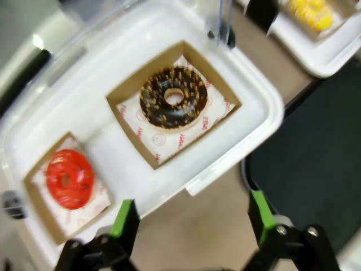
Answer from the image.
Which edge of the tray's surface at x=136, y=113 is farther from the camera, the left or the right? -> Left.
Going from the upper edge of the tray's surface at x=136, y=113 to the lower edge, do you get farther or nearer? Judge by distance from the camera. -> Nearer.
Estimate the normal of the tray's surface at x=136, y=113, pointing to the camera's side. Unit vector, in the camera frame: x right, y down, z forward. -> (-0.12, -0.16, -0.98)
